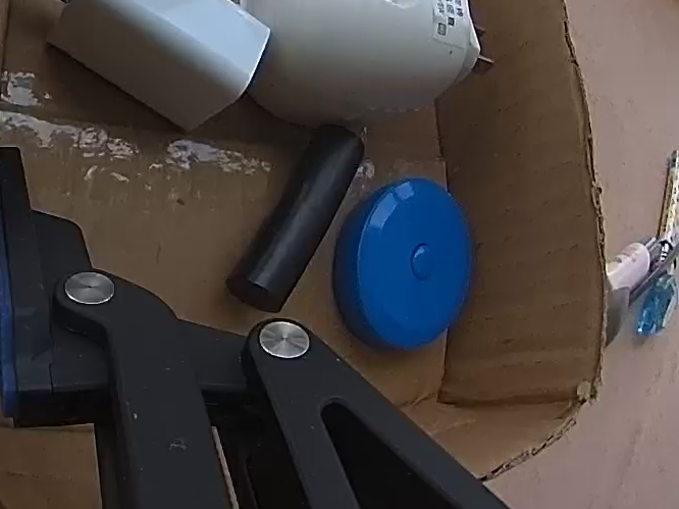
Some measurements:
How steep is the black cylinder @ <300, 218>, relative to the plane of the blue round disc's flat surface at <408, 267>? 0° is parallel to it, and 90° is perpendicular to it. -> 1 deg.
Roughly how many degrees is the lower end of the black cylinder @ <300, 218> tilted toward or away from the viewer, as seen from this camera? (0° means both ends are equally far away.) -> Toward by 25 deg.
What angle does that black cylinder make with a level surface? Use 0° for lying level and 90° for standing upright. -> 2 deg.
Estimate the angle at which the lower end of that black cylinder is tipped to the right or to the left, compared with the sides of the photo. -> Left by 29 deg.
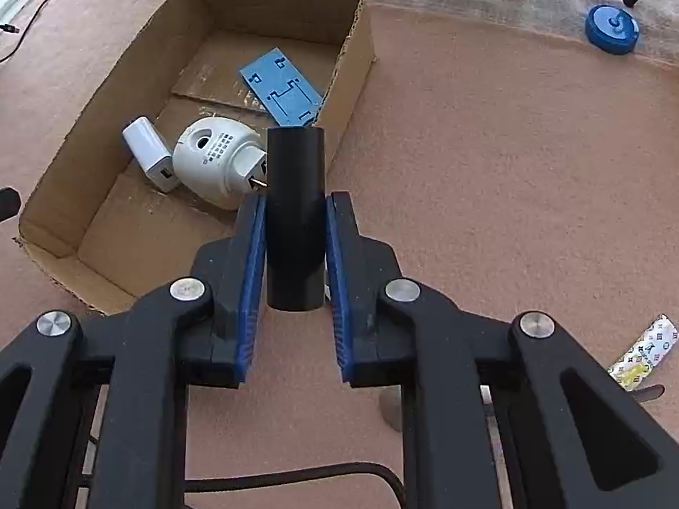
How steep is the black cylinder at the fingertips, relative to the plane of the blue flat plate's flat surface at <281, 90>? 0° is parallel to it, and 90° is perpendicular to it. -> 25 deg.
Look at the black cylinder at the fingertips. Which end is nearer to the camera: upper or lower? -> Upper.
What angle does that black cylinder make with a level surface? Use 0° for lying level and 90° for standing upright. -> 30 deg.
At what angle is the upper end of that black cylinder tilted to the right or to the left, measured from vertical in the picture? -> Left by 1 deg.
